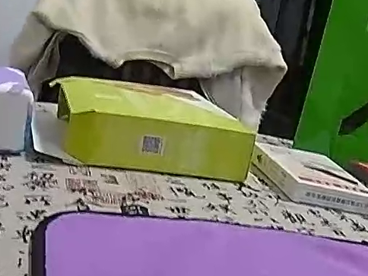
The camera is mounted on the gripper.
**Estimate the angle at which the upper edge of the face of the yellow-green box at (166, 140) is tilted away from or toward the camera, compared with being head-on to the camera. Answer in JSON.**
{"direction": "toward", "degrees": 14}

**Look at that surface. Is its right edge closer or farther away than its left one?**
Farther away

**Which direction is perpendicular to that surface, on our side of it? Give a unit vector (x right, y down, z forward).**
x=0.25, y=0.24, z=-0.94

